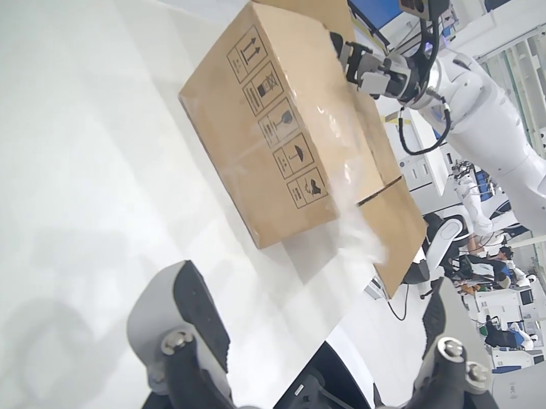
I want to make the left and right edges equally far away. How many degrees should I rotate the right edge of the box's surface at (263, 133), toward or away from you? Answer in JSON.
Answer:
{"turn": "away", "degrees": 41}
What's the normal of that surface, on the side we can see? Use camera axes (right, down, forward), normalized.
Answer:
x=-0.63, y=0.21, z=-0.74
